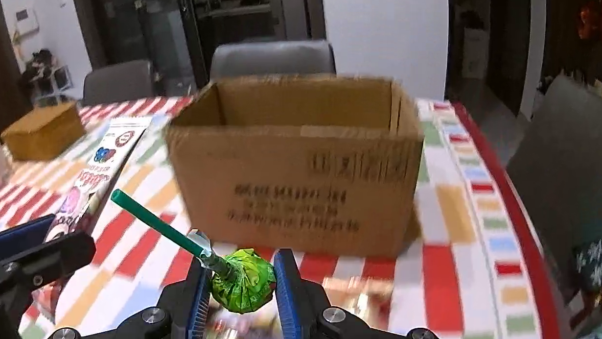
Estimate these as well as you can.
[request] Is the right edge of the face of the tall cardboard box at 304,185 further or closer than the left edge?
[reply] closer
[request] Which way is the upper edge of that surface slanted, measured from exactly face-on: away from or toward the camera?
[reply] toward
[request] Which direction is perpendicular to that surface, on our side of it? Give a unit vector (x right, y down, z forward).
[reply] x=-0.15, y=0.58, z=-0.80
